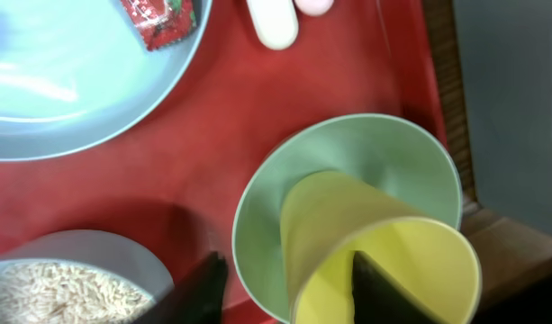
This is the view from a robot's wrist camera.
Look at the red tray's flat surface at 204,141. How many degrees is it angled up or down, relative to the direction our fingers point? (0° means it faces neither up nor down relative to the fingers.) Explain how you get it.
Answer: Normal (right, down, forward): (0.15, 0.28, -0.95)
Fingers: (0.04, -0.44, 0.90)
Result: 10 degrees up
